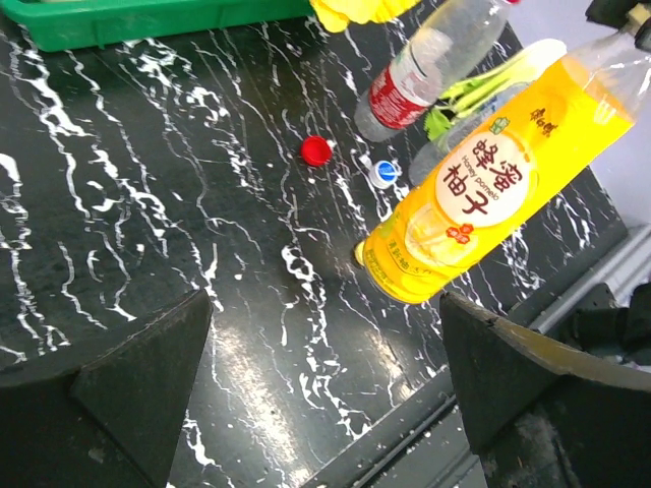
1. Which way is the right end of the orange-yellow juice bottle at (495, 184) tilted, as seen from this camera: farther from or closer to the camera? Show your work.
Ends: right (648, 39); left (383, 290)
Axis, left to right (right, down, forward): [0.50, -0.62, -0.60]
Result: Closer to the camera
